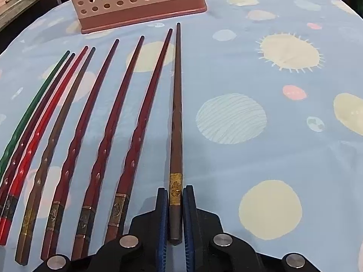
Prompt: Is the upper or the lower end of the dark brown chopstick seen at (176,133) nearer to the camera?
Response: Lower

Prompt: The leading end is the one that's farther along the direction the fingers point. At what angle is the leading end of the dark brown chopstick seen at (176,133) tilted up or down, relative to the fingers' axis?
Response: 37° up

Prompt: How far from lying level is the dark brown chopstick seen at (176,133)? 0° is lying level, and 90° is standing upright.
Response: 0°

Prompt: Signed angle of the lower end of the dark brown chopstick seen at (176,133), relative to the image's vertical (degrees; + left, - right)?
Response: 1

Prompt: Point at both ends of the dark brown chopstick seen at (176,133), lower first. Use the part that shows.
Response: (174,244) and (178,22)

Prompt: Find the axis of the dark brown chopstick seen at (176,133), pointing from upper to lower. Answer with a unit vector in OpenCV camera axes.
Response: [0.00, 0.78, -0.62]

